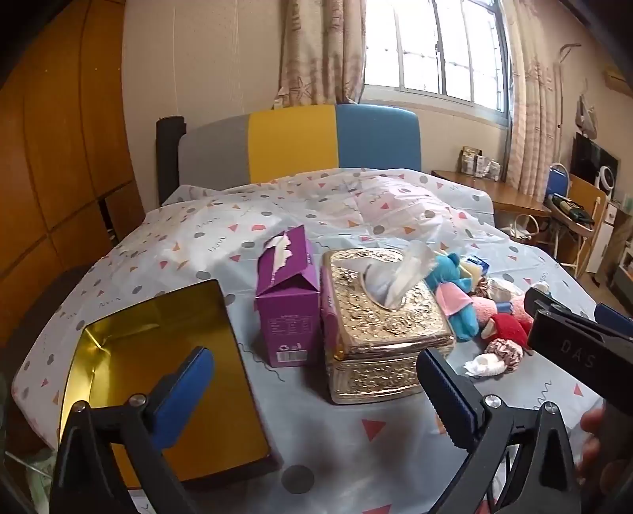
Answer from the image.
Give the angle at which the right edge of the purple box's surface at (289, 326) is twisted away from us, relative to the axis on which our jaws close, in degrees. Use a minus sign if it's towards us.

7

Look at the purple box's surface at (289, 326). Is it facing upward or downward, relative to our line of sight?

Down.

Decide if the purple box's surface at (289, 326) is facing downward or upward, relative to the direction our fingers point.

Down.

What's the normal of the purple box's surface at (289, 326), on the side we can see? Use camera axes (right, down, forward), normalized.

[0.14, 0.51, -0.85]

